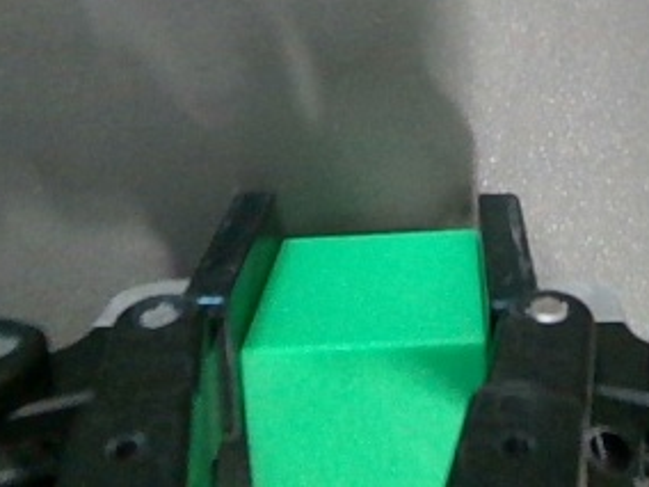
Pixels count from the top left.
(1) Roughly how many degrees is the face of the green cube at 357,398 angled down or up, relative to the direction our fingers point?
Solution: Down by 4 degrees
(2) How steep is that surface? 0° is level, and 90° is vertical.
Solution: 10 degrees
